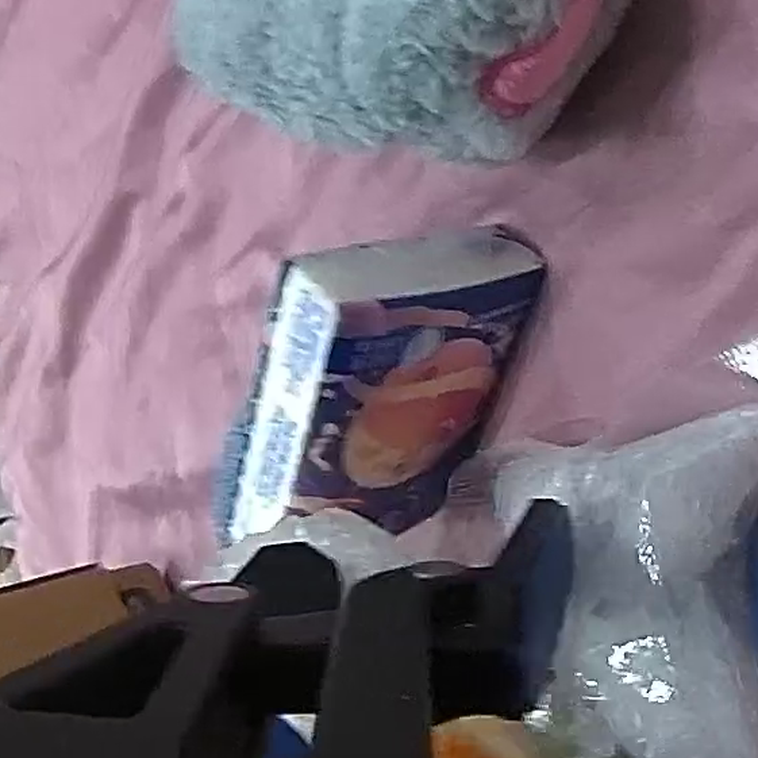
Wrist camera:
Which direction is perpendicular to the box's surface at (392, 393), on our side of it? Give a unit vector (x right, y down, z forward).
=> [0.50, 0.57, -0.65]
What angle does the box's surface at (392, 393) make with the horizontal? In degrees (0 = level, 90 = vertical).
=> 87°
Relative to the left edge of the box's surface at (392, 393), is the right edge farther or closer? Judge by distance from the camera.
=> Farther
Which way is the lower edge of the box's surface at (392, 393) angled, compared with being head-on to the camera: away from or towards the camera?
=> Away
